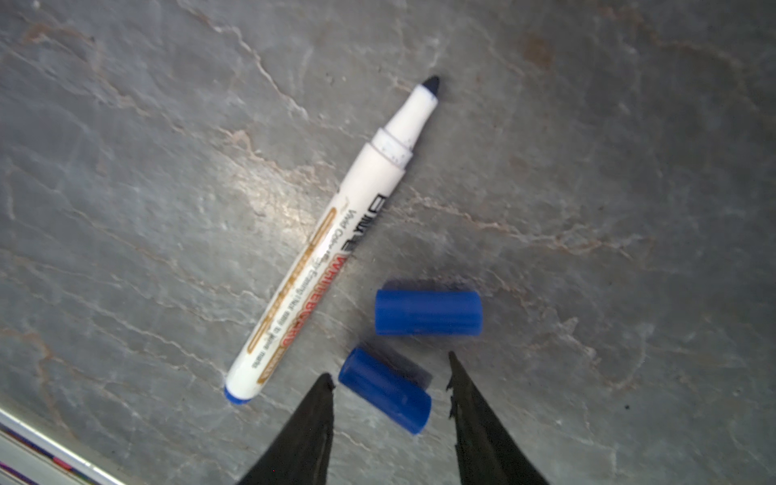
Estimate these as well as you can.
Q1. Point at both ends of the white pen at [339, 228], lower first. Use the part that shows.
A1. [231, 401] and [435, 75]

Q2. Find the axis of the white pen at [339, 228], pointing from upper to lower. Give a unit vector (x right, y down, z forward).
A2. (-0.57, 0.77, 0.30)

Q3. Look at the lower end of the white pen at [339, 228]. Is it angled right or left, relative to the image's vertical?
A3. Left.

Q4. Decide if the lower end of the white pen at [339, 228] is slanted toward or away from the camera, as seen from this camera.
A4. Away from the camera.

